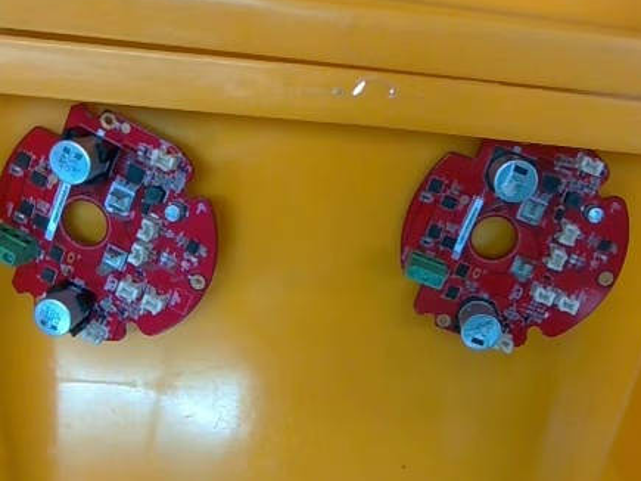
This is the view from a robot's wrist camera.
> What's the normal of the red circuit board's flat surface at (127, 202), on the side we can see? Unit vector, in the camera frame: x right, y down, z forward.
(-0.16, 0.27, -0.95)
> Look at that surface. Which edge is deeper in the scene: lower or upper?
Lower.
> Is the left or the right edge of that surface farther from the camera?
Left.
